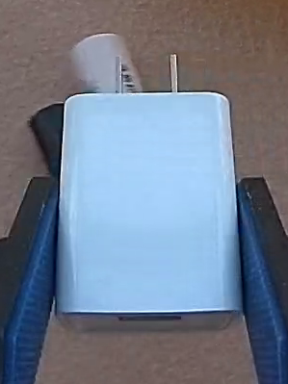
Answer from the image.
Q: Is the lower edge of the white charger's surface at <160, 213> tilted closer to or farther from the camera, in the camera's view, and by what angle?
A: Closer by 7 degrees.
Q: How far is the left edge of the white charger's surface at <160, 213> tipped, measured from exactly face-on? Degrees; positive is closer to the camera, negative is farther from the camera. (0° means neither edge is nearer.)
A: 0
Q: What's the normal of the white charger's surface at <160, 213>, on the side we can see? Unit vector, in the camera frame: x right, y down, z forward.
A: x=-0.03, y=-0.15, z=-0.99
